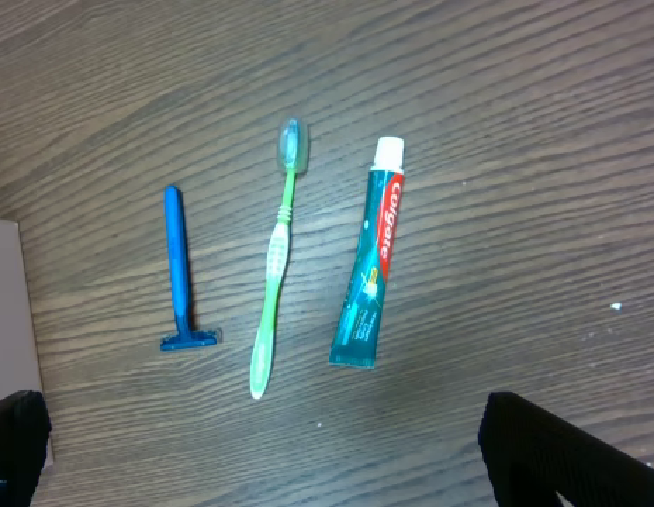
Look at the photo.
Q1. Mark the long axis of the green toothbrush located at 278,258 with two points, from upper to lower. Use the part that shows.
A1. 300,119 and 255,398

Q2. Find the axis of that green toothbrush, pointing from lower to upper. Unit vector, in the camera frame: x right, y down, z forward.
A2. x=0.16, y=-0.99, z=0.03

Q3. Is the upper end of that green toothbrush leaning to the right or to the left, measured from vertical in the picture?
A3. right

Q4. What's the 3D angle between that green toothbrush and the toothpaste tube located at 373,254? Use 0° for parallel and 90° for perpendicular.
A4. 2°

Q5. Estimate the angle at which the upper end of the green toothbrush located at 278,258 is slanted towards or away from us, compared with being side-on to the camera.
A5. 0°

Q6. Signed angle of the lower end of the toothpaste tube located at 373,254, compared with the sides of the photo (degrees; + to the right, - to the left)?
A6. -10

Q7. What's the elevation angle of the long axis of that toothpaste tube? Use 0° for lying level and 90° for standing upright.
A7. 3°

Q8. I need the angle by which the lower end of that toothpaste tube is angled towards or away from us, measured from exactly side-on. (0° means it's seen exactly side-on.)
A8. 1° towards

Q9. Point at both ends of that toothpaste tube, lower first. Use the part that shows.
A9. 352,368 and 394,137

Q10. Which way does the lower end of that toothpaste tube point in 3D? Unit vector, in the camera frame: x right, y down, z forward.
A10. x=-0.18, y=0.98, z=0.00

